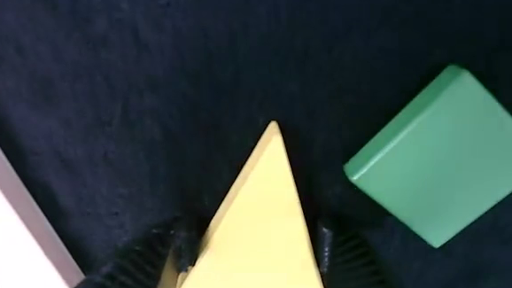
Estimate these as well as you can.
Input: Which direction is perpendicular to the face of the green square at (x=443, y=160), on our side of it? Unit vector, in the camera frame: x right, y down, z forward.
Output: x=-0.04, y=0.36, z=-0.93
